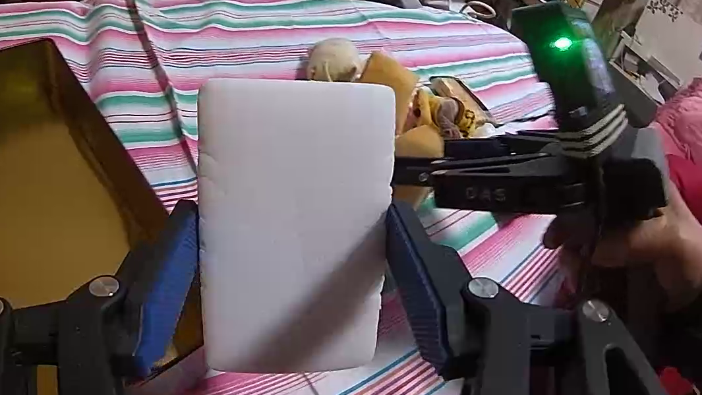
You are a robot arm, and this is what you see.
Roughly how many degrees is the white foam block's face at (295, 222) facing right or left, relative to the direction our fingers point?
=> Right by 4 degrees
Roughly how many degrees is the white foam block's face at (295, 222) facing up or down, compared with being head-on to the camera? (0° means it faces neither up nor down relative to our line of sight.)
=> Down by 15 degrees
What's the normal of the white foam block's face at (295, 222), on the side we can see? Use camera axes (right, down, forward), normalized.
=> (0.22, 0.20, -0.95)
